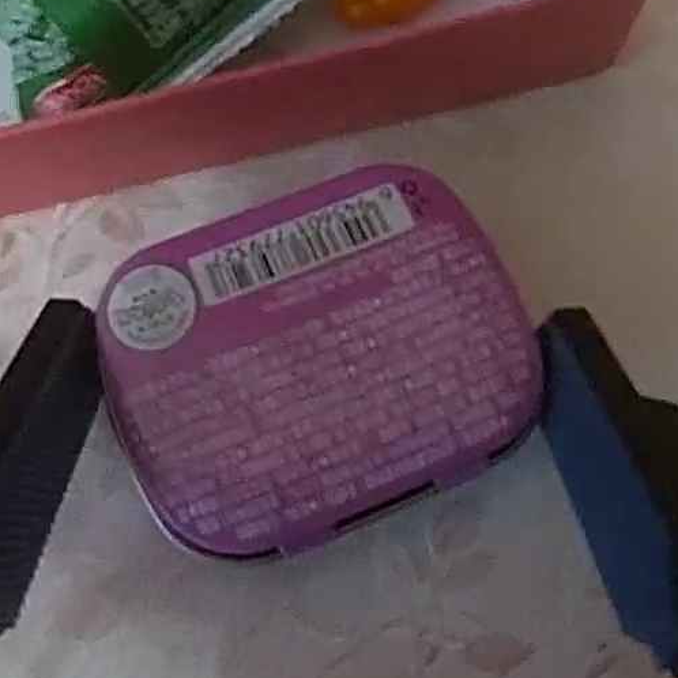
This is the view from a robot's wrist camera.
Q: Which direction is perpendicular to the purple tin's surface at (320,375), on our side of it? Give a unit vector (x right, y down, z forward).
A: (0.02, -0.28, -0.96)
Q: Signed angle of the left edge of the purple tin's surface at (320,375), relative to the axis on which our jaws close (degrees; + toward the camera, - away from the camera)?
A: -1
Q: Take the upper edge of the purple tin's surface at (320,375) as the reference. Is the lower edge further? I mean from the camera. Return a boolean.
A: false
